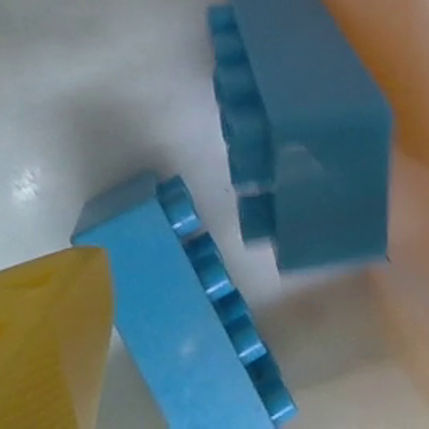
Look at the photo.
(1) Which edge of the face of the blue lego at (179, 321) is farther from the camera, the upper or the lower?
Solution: The lower edge
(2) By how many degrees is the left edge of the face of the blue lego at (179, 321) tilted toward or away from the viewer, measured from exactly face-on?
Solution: Toward the viewer by 3 deg
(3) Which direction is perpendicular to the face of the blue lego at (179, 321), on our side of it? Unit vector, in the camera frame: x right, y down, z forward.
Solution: x=0.09, y=0.24, z=-0.97
